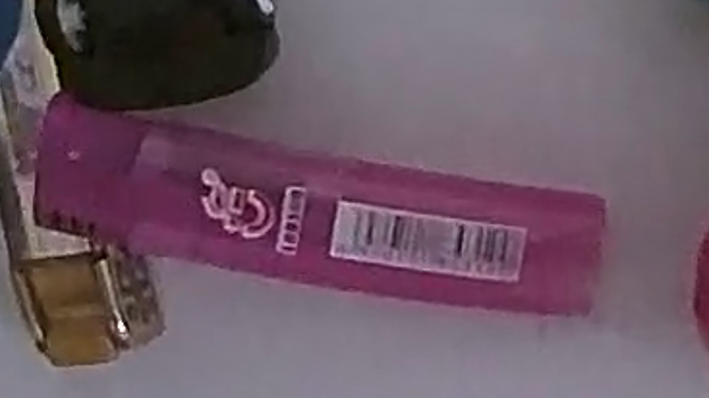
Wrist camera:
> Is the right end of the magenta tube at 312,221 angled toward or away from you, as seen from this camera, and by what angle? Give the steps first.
Ends: right 603,258; left 26,157
Axis, left to right (right, down, forward): x=0.98, y=0.16, z=0.07
Result: 2° away
